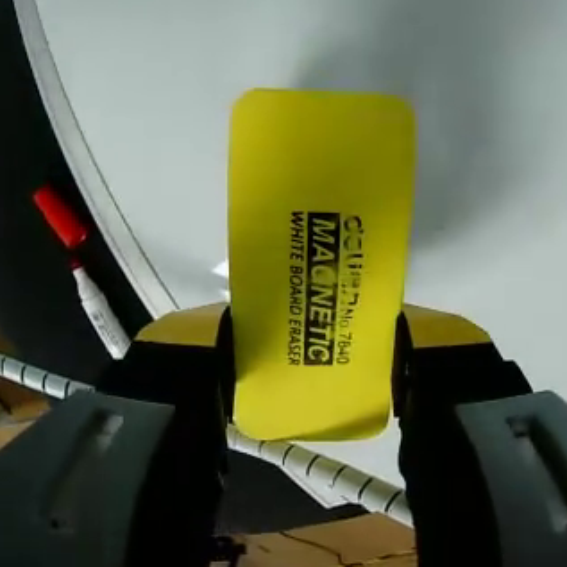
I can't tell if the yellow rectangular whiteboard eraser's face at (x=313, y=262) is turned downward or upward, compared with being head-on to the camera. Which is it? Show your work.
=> Normal (right, down, forward): (-0.06, 0.32, -0.95)
Result: Down.
